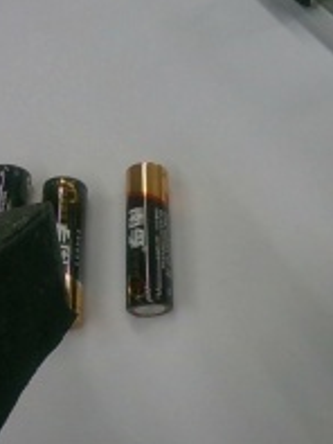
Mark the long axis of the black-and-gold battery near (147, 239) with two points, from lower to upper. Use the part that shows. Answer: (149, 316) and (145, 163)
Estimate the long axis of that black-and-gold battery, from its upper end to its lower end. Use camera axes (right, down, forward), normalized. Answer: [0.04, 0.91, -0.42]
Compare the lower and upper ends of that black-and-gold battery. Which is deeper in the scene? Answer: The upper end.
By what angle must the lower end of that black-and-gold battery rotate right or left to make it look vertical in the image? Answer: Turn it 2 degrees left.
